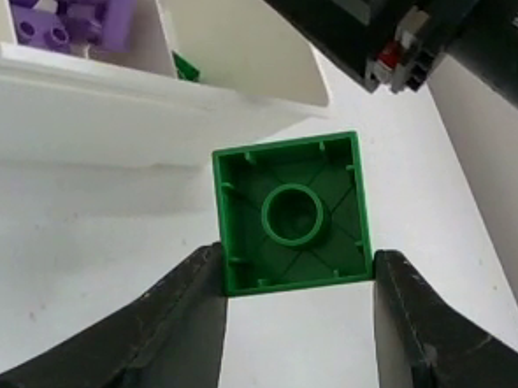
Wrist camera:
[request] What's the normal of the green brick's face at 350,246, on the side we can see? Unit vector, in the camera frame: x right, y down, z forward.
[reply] [-0.27, -0.11, -0.96]
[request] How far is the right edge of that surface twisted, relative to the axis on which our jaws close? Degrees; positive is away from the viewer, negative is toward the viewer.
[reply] -9
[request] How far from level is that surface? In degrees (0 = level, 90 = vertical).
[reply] 65°
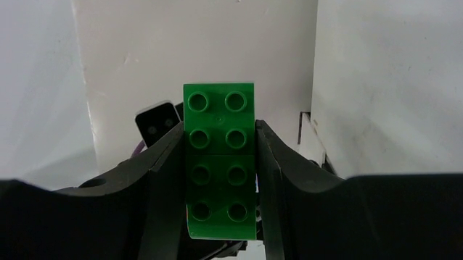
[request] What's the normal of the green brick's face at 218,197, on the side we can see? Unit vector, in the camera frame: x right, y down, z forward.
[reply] [-0.09, 0.11, -0.99]
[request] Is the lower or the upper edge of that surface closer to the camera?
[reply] The upper edge
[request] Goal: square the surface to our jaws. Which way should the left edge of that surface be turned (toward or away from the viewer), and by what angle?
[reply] Turn it toward the viewer by 4°
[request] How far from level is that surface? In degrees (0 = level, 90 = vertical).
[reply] 87°
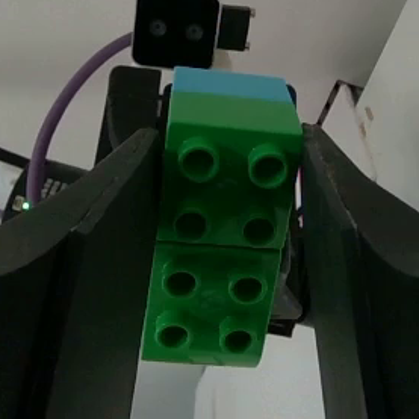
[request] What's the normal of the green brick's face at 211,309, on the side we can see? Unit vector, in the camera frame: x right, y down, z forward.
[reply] [0.00, 0.51, -0.86]
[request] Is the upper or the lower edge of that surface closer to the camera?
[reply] The upper edge
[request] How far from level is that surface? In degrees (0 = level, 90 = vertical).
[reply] 90°
